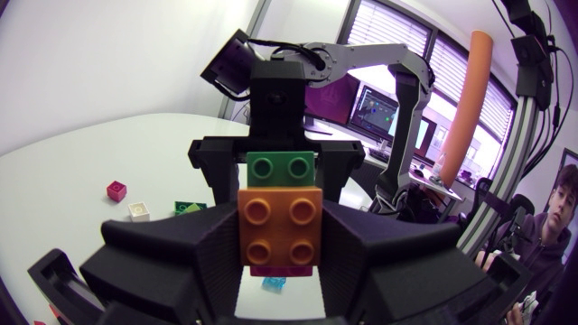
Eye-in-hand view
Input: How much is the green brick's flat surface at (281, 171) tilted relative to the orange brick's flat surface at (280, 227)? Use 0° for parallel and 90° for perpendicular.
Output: 5 deg
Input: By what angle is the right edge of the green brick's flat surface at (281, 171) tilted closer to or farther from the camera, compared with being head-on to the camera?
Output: 3 deg closer to the camera
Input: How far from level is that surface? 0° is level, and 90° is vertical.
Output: 73 deg
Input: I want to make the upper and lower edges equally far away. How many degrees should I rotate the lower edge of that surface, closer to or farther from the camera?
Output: turn it 7 deg closer to the camera
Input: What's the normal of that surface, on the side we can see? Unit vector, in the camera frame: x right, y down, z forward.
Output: [-0.01, 0.07, -1.00]
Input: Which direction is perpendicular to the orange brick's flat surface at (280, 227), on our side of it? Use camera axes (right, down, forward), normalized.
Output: [0.03, -0.01, -1.00]
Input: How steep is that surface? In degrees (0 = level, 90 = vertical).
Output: 67 deg
